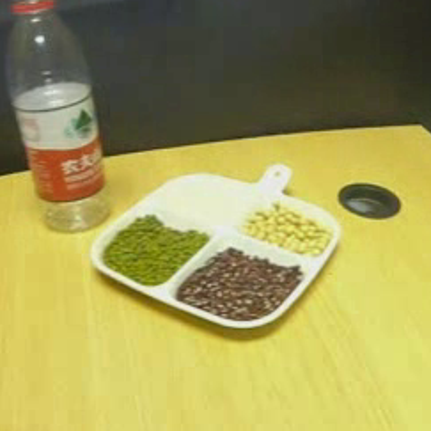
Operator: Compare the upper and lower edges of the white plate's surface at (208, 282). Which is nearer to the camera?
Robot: The lower edge.
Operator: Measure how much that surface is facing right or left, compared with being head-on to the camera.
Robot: Left by 6°.
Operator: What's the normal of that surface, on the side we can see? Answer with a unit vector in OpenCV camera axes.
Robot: (-0.07, -0.80, -0.60)
